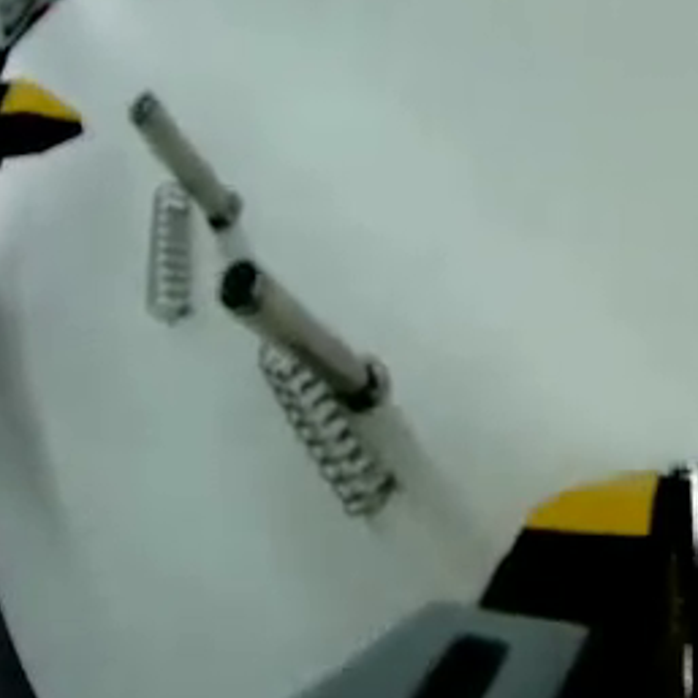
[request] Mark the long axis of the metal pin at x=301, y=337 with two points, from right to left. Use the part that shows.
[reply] x=381, y=400 and x=227, y=268
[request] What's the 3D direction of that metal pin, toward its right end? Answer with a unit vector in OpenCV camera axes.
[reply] x=0.45, y=0.37, z=0.82
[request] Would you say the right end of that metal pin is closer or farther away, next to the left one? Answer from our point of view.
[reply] Farther away.
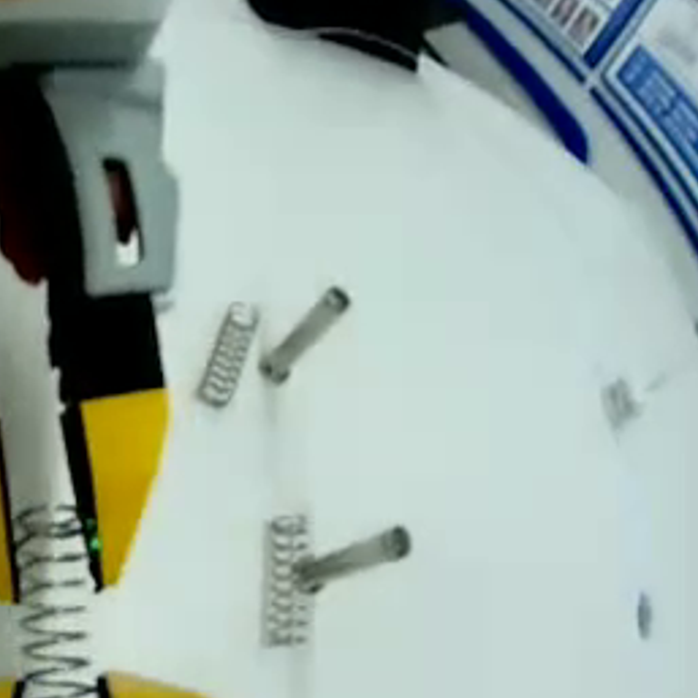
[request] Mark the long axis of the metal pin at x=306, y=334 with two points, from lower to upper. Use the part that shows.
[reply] x=266, y=374 and x=345, y=293
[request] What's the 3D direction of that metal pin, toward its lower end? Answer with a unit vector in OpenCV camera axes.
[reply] x=-0.57, y=0.49, z=0.66
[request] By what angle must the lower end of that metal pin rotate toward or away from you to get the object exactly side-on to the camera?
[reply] Turn it toward me by 44°.
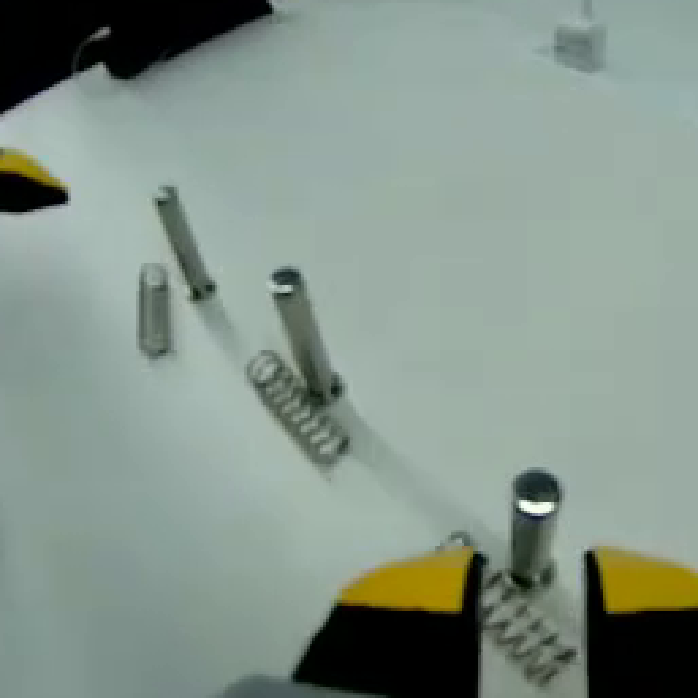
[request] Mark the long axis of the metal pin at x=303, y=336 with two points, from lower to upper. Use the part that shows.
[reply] x=327, y=402 and x=282, y=268
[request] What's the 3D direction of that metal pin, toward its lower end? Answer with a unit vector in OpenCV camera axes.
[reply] x=0.17, y=0.65, z=0.74
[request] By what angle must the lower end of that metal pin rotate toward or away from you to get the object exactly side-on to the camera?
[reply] Turn it toward me by 46°.
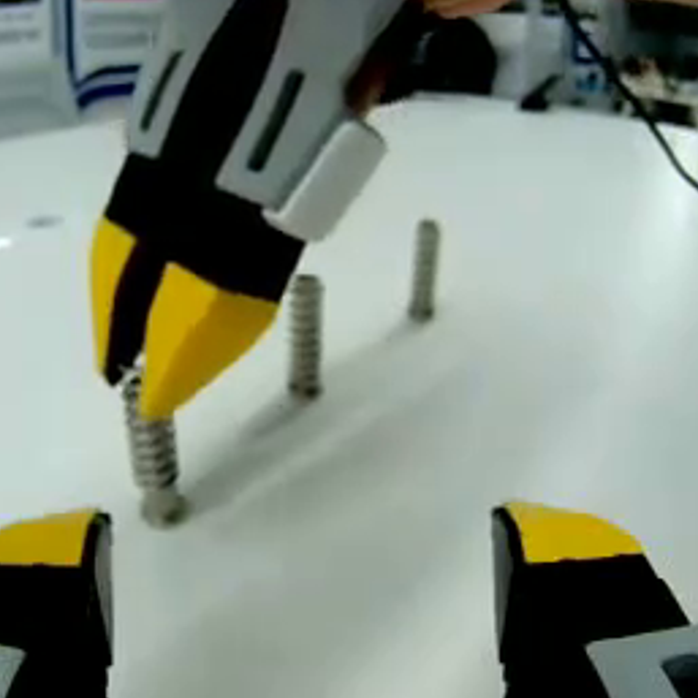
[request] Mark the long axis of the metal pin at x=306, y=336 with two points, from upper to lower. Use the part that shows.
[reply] x=307, y=275 and x=304, y=398
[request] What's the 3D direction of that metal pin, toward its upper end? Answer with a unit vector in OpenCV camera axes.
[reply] x=0.05, y=-0.85, z=-0.52
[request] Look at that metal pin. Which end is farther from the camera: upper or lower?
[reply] The lower end.
